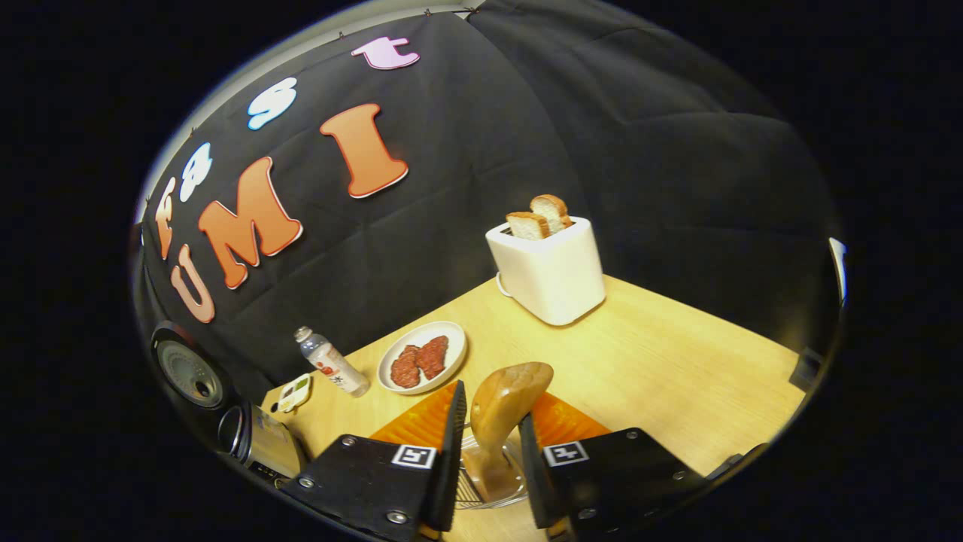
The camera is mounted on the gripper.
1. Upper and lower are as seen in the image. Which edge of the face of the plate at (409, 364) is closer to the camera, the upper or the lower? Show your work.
Normal (right, down, forward): (-0.43, -0.82, -0.38)
Result: lower
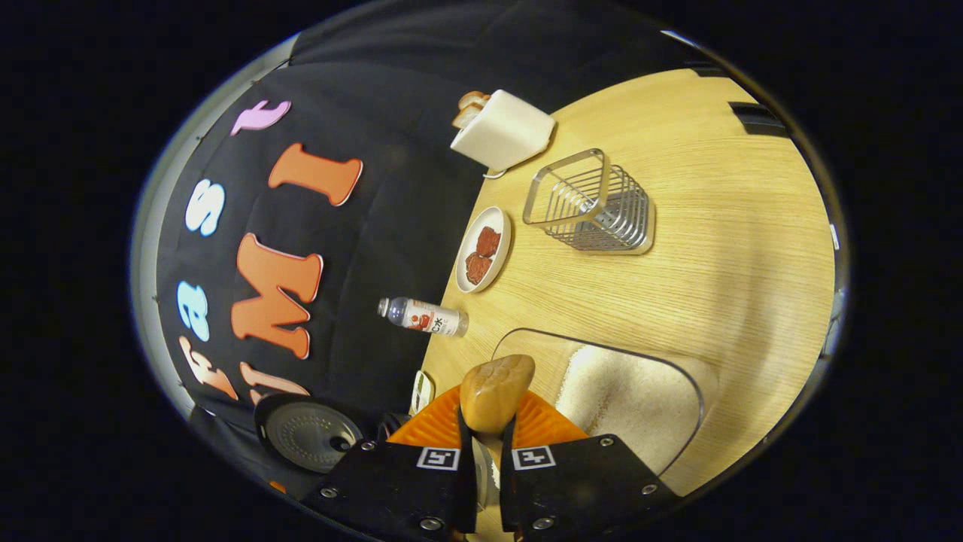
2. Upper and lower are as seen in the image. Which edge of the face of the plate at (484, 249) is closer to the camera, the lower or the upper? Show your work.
Normal (right, down, forward): (-0.84, -0.25, -0.48)
Result: lower
